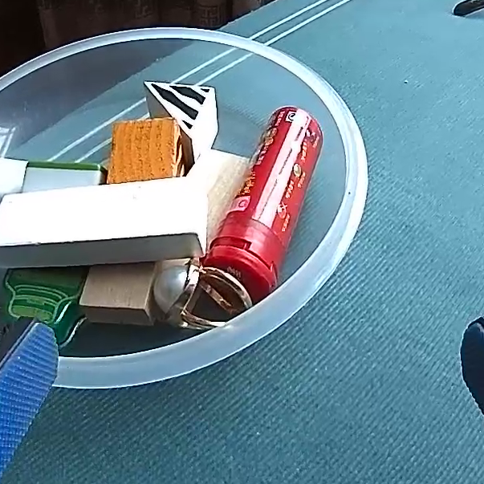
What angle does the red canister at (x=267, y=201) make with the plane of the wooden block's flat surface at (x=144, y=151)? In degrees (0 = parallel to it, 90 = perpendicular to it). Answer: 6 deg.
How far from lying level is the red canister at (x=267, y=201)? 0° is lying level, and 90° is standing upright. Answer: 2 deg.
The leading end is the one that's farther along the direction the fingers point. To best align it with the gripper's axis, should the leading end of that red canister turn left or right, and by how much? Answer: Turn it left by 22 deg.
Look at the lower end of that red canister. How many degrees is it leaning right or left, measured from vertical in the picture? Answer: Left by 24 deg.
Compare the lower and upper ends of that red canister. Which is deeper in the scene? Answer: Upper.
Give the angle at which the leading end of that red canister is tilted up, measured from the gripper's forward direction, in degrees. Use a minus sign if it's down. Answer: 32
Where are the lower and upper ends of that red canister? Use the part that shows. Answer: (x=227, y=291) and (x=308, y=111)
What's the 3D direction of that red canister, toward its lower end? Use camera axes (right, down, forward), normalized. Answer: x=-0.35, y=0.77, z=-0.54
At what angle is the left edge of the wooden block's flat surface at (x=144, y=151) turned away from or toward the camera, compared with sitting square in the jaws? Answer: Away by 1 deg.
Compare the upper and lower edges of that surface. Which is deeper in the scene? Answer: Upper.
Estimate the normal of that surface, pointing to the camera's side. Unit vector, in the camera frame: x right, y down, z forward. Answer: x=-0.04, y=-0.49, z=-0.87
